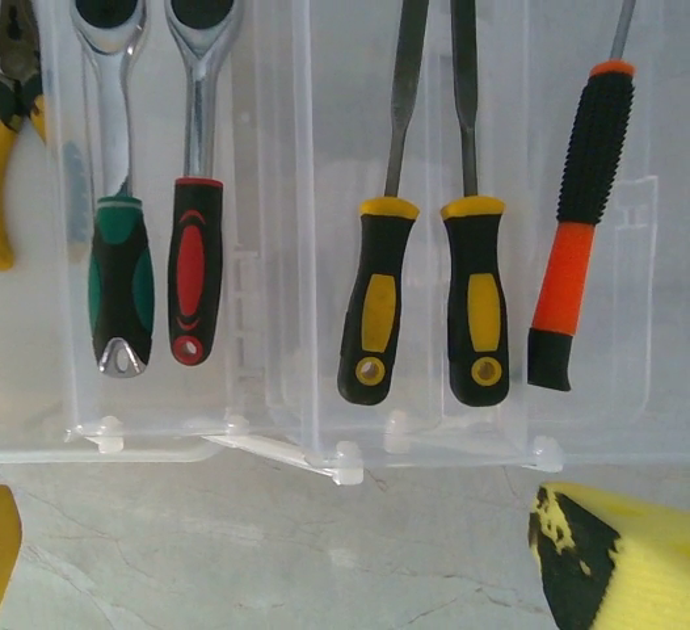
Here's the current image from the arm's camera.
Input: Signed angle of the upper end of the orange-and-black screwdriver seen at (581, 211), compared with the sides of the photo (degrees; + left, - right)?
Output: -13
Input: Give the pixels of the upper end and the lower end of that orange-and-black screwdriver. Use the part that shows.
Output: (630, 0) and (541, 386)
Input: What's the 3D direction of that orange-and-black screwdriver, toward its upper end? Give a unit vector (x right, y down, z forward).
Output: [0.19, -0.98, -0.05]
